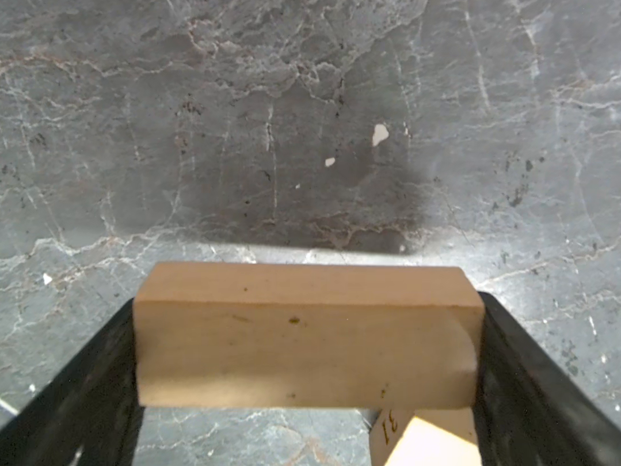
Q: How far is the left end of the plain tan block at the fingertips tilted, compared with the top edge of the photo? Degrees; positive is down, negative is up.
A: 0
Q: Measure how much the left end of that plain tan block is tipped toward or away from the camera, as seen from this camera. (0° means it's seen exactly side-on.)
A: 0°
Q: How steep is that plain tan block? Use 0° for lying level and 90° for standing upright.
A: 1°
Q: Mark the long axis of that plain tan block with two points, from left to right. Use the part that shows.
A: (127,338) and (489,339)
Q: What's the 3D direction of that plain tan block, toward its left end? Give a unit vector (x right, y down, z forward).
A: (-1.00, 0.00, 0.00)
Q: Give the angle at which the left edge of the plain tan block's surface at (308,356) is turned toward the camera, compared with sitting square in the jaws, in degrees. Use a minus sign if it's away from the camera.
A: -1
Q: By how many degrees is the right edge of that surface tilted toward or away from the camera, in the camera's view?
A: 0°
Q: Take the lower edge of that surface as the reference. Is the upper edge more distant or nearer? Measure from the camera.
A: Nearer
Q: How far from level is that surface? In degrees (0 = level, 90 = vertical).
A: 1°
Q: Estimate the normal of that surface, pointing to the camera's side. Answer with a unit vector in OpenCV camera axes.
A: (0.00, 0.44, -0.90)
